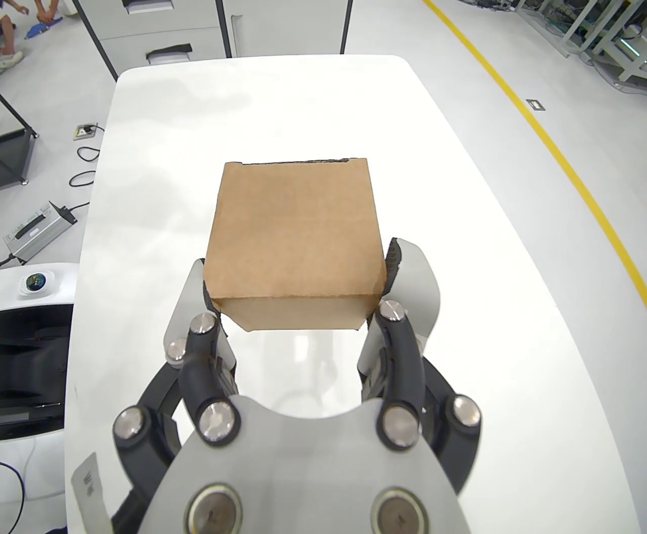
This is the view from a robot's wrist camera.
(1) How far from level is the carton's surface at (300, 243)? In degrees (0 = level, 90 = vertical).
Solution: 6°.
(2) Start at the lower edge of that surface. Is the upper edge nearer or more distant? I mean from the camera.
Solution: More distant.
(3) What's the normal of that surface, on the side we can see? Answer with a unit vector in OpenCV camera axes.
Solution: [0.00, -0.40, -0.91]
